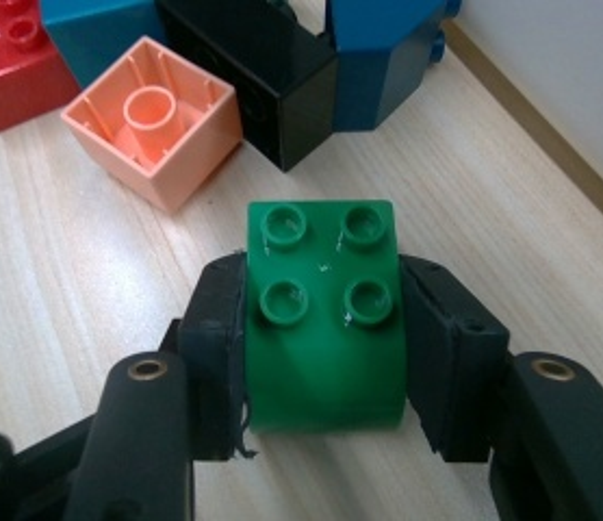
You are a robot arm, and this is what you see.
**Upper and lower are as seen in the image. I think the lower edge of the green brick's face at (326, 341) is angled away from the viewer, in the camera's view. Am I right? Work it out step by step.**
Normal (right, down, forward): (-0.02, -0.35, -0.94)
Result: no

